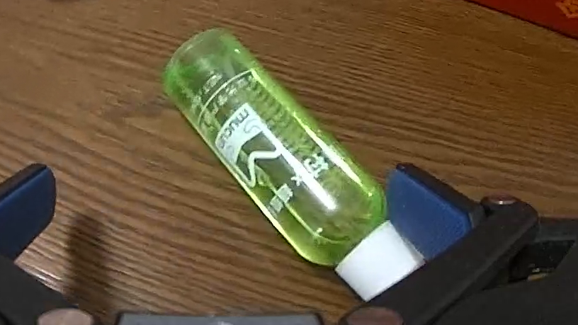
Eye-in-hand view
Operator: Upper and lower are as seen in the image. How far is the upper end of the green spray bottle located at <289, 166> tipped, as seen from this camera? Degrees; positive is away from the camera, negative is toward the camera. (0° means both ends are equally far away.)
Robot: 15
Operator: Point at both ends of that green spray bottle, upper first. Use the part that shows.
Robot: <183, 44> and <396, 285>
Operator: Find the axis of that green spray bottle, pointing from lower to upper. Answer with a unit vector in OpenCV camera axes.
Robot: x=-0.64, y=-0.73, z=0.25
